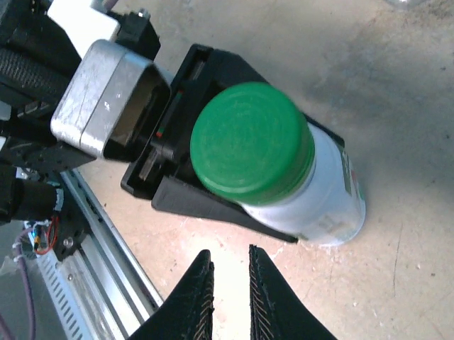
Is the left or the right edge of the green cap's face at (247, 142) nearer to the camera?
Right

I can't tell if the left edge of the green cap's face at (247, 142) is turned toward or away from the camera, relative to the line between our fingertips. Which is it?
Away

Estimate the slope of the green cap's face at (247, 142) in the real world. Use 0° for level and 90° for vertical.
10 deg

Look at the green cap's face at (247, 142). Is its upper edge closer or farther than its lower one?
Farther

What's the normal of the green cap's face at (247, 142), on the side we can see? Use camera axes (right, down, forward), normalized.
x=-0.33, y=-0.15, z=-0.93

